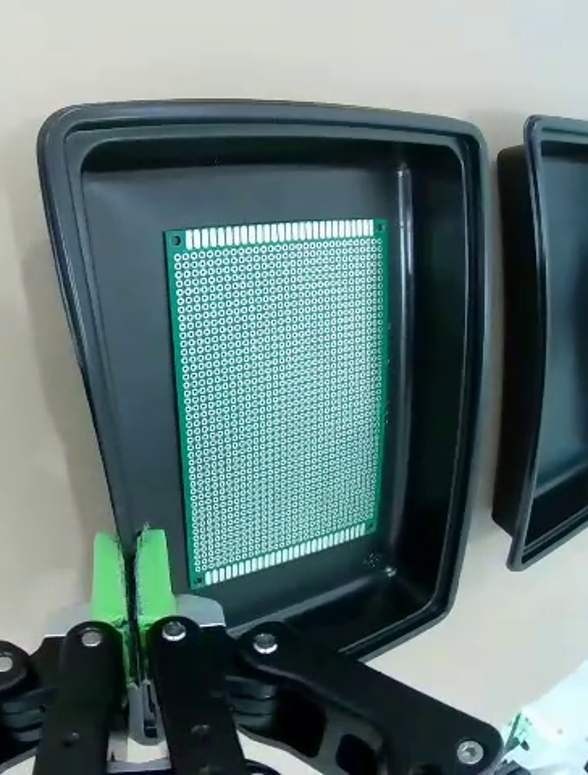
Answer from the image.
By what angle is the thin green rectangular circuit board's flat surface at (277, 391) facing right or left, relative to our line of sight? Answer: 31° right.
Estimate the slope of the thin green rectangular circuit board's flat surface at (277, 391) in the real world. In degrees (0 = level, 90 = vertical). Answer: 1°.
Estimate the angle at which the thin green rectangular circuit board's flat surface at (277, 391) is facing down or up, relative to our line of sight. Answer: 18° down.
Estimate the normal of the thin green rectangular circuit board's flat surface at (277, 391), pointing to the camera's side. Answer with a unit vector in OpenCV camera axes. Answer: x=0.52, y=0.26, z=-0.81
